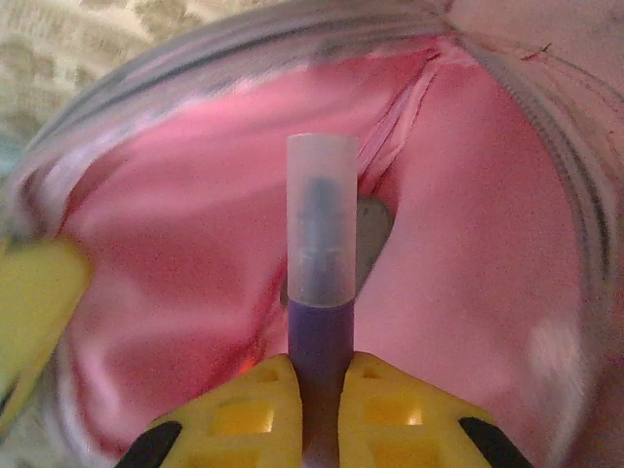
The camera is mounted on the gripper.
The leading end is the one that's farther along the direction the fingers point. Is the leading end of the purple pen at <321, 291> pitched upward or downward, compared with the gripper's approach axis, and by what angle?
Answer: Upward by 67°.
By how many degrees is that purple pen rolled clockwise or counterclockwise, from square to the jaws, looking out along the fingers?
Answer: Clockwise by 2°.
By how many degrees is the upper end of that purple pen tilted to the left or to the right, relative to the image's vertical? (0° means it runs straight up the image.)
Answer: To the right by 1°.
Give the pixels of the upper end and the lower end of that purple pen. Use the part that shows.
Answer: <323, 134> and <318, 467>
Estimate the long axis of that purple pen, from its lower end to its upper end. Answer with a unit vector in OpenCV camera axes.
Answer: [0.01, -1.00, -0.04]
